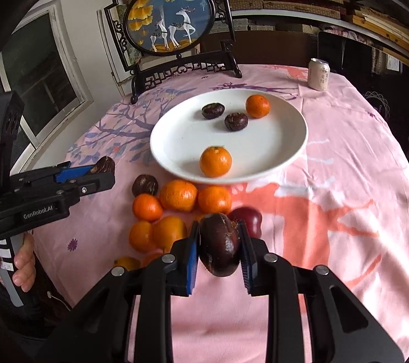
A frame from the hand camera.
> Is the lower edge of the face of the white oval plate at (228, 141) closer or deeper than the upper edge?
Closer
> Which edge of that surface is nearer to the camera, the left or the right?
Right
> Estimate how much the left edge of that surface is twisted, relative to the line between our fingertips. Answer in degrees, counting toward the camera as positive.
-8
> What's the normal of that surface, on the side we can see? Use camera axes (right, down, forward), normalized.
x=-0.20, y=-0.60, z=-0.78
